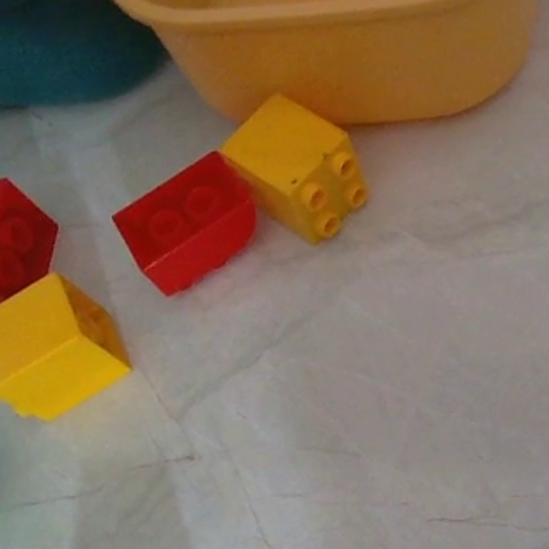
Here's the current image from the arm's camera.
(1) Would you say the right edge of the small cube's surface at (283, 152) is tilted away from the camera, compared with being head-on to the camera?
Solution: nope
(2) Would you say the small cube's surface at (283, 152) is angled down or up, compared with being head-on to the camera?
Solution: up
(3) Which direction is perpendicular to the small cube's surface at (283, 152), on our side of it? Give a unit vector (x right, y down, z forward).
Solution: [-0.36, -0.50, -0.79]
